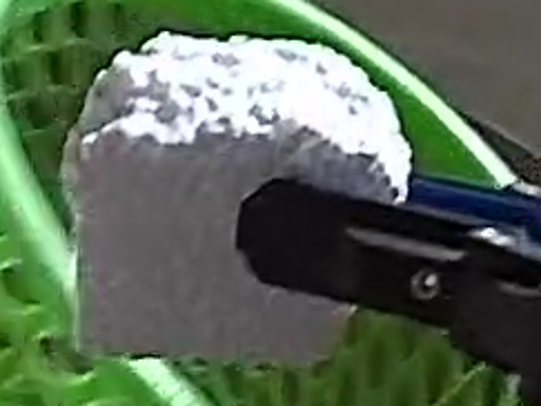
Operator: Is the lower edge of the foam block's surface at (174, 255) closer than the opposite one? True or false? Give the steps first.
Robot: Normal (right, down, forward): x=0.12, y=0.71, z=-0.69
Result: false
